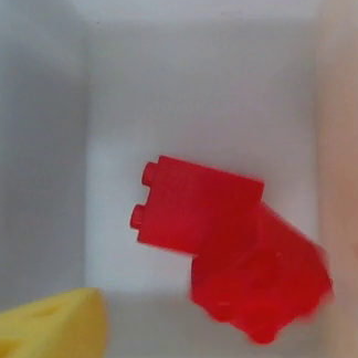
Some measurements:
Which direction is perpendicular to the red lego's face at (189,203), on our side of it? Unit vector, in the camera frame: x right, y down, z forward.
x=-0.11, y=0.01, z=-0.99
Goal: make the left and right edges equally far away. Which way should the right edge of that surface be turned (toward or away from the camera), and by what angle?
turn it away from the camera by 5 degrees
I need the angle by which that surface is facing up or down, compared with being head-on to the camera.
down by 4 degrees
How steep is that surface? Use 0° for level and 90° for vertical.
3 degrees
